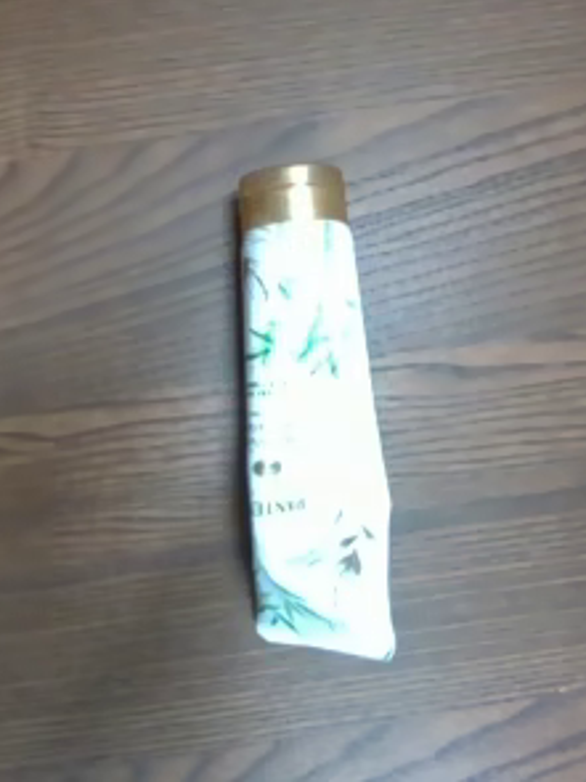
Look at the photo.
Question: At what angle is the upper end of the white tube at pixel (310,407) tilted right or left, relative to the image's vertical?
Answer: left by 5 degrees

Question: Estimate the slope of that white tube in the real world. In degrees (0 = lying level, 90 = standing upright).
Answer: 1 degree

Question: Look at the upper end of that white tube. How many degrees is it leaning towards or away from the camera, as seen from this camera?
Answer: away by 2 degrees

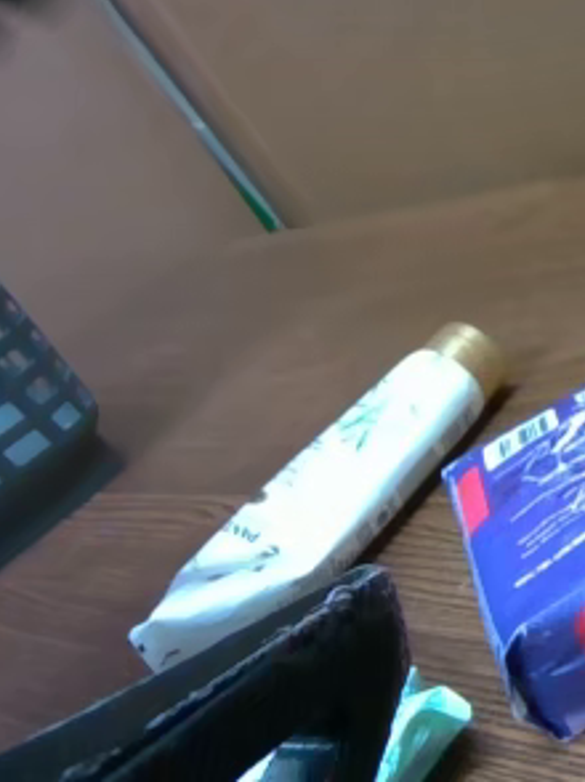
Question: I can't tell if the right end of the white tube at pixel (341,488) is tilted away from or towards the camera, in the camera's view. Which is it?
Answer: away

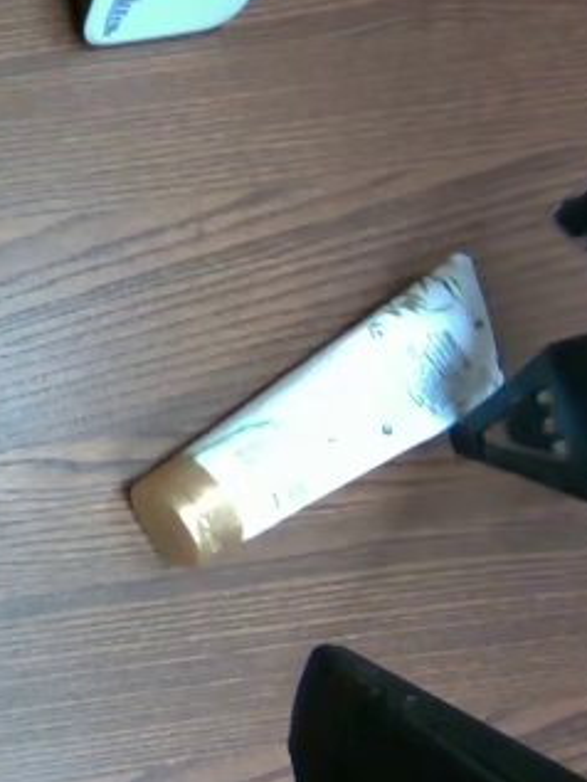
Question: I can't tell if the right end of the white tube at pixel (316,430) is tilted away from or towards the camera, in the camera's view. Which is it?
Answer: away

